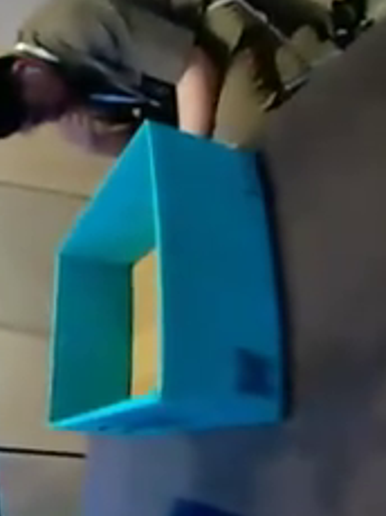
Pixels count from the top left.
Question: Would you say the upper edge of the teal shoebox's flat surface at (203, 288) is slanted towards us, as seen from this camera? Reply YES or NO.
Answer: NO

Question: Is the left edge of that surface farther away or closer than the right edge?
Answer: closer

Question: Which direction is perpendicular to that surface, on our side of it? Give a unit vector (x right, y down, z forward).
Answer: (0.53, -0.39, -0.75)

